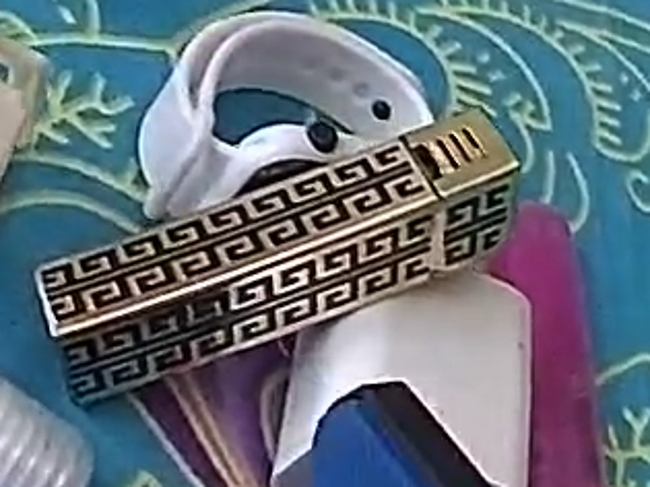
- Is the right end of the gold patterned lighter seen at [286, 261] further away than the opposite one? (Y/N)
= Y
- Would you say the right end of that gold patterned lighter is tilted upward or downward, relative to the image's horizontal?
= upward
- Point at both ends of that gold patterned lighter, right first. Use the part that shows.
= [519, 166] and [48, 346]
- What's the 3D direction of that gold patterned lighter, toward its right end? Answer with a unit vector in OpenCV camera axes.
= [0.91, -0.33, 0.24]
